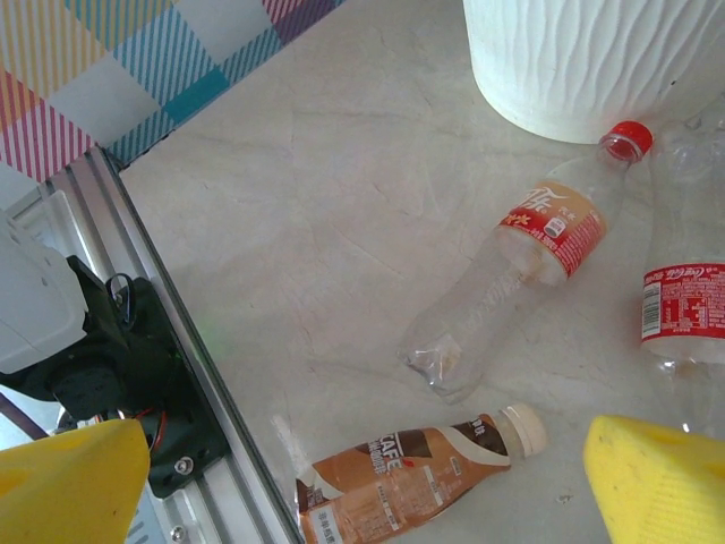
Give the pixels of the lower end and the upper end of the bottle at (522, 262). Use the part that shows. (420, 377) and (643, 125)
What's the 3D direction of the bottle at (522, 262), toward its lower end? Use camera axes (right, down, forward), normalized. [-0.68, 0.73, -0.11]
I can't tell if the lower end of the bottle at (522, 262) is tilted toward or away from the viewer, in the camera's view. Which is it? toward
